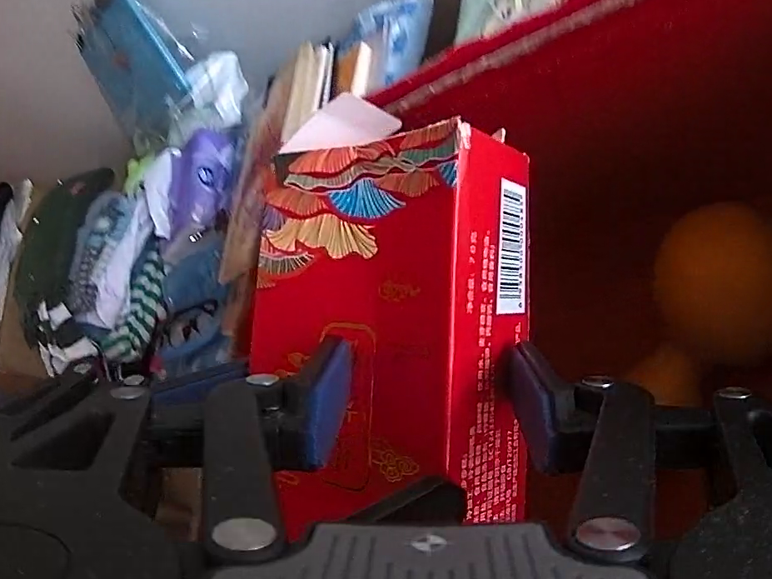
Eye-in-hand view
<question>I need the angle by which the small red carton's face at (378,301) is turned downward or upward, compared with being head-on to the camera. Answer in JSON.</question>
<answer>{"direction": "up", "degrees": 4}</answer>
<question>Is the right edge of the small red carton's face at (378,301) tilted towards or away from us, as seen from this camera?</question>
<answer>Towards.</answer>
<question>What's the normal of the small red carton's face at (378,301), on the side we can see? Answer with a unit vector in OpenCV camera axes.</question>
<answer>(-0.65, -0.07, -0.76)</answer>
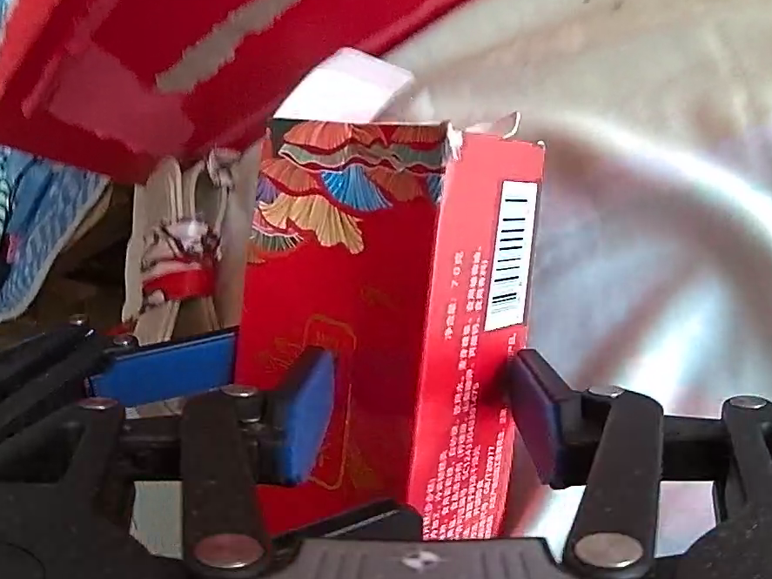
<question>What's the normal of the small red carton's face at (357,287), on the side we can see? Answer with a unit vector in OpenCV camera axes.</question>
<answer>(-0.71, 0.00, -0.70)</answer>
